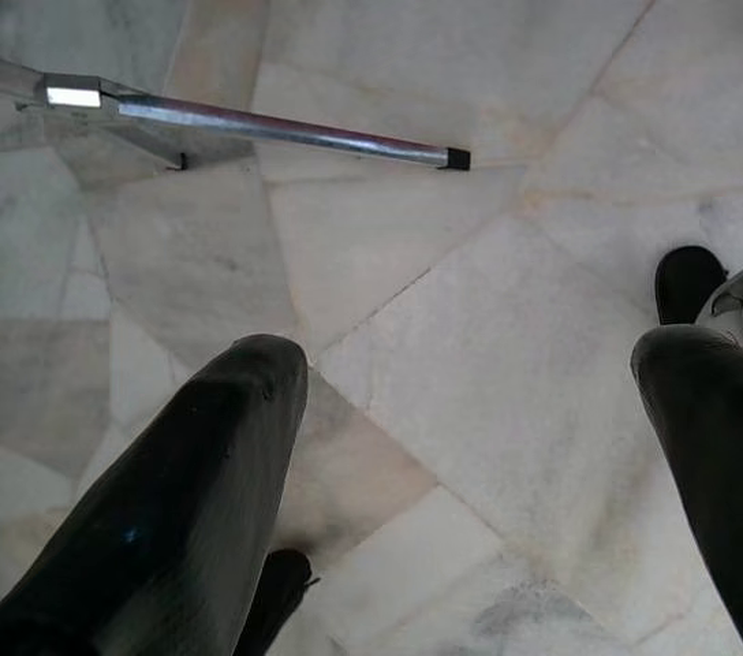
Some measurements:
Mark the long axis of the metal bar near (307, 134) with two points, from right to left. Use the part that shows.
(470, 161) and (116, 103)
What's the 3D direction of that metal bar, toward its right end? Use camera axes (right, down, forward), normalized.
[0.83, -0.08, 0.55]
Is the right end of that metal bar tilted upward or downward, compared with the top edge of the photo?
Down
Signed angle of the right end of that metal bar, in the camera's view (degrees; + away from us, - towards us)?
30
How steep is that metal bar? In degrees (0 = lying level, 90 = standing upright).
57°
